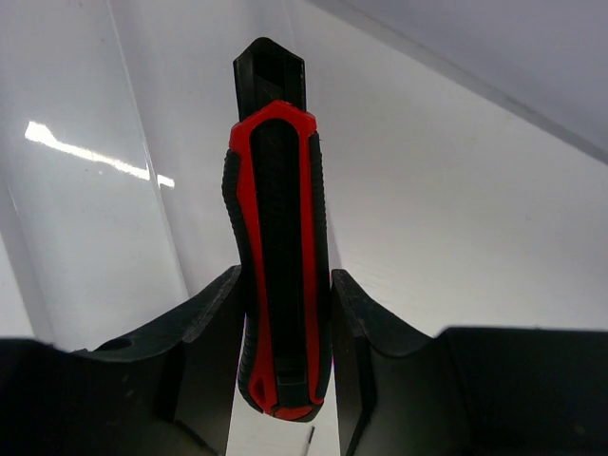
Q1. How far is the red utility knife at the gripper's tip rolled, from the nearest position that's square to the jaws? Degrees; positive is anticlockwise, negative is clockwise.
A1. 5

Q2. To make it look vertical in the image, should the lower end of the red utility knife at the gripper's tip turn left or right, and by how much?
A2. Turn it left by 4°

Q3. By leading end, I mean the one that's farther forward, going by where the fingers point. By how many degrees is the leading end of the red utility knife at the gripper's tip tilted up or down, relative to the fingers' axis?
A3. Up by 48°

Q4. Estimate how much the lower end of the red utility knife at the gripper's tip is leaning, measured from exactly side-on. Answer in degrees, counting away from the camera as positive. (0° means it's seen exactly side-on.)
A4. 11

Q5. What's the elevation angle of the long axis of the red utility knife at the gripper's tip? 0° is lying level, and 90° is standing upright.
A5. 6°

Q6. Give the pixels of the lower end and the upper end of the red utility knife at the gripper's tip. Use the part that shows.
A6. (293, 423) and (265, 38)

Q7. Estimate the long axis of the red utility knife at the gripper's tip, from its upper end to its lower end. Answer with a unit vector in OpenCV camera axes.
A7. (0.06, 0.99, 0.14)

